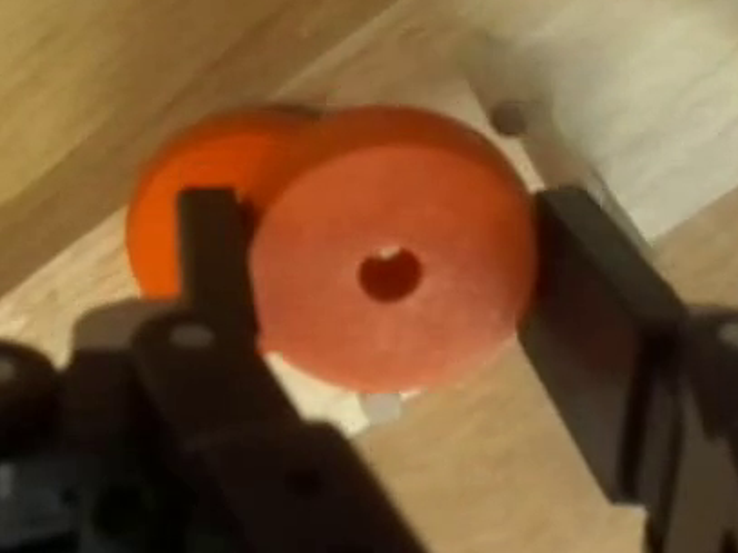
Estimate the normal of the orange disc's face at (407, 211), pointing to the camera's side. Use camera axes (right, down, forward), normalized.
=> [0.13, 0.39, -0.91]
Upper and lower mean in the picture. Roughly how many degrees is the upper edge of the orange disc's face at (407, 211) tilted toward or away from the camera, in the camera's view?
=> 20° toward
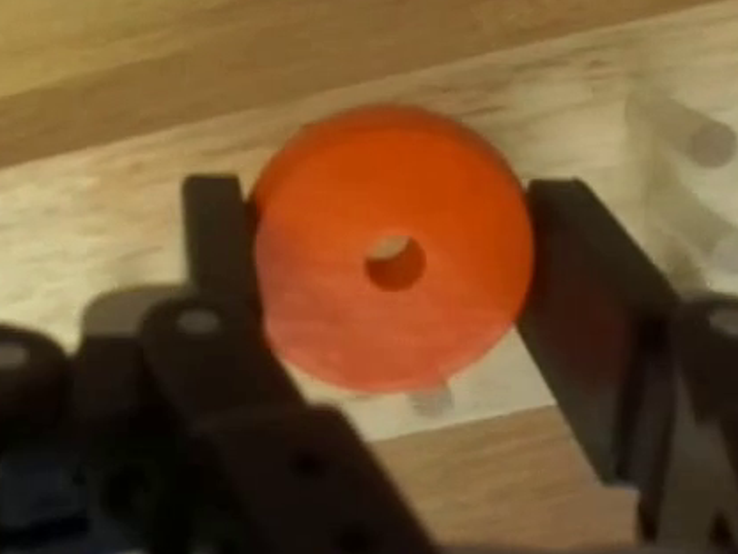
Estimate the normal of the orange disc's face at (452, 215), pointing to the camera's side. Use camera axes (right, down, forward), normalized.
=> [0.12, 0.15, -0.98]
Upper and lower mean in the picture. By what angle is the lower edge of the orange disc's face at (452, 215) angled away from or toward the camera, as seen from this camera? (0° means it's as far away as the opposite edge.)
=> 6° away
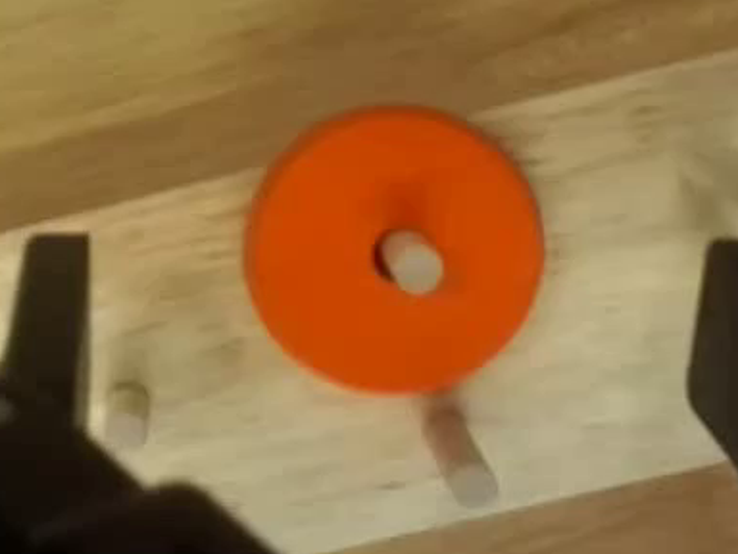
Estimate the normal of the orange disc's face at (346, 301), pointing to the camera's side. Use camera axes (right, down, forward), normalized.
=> [0.12, 0.23, -0.97]
